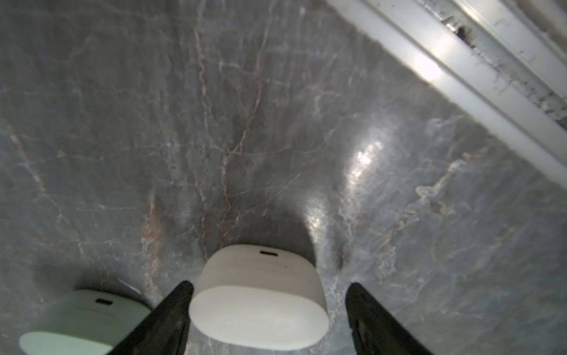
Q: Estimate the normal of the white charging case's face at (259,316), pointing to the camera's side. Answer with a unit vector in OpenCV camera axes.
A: [0.01, 0.37, -0.93]
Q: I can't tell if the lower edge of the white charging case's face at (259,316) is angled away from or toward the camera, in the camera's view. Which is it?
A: Away.
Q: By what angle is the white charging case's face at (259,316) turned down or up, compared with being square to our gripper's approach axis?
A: Up by 5 degrees.
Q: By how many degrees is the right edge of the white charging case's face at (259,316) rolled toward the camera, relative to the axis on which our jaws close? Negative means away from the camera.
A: 3
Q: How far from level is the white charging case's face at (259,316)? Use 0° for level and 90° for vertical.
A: 5 degrees.
